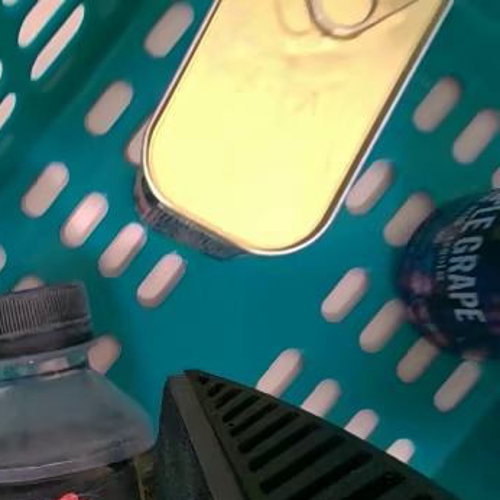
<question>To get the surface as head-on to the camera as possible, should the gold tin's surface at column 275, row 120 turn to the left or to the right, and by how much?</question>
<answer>turn it left by 22°</answer>
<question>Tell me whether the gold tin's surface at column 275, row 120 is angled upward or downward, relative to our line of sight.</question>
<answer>up</answer>
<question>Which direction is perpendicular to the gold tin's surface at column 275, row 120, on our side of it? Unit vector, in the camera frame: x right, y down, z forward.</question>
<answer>[0.34, -0.11, -0.94]</answer>
